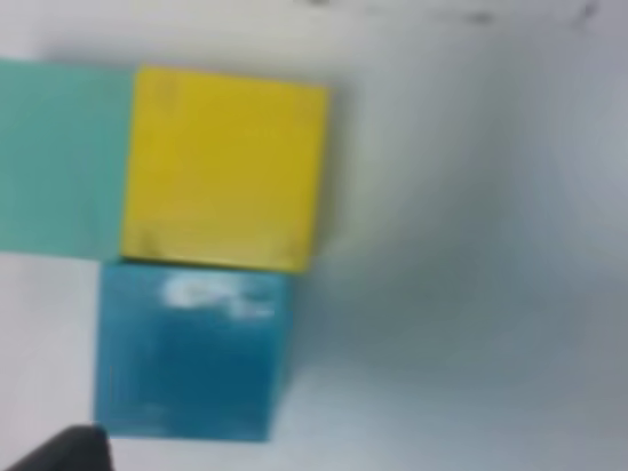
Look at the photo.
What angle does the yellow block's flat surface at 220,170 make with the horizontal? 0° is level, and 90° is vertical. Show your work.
Normal (right, down, forward): x=-0.01, y=0.00, z=-1.00
Up: x=-0.05, y=0.04, z=-1.00
Result: 3 deg

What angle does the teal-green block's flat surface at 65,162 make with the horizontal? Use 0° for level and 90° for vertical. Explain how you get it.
Normal (right, down, forward): x=-0.04, y=-0.02, z=-1.00
Up: x=-0.05, y=0.04, z=-1.00
Result: 3 deg

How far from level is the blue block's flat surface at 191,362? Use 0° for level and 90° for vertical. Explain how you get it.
Normal (right, down, forward): x=-0.03, y=0.02, z=-1.00
Up: x=-0.05, y=0.04, z=-1.00
Result: 1 deg

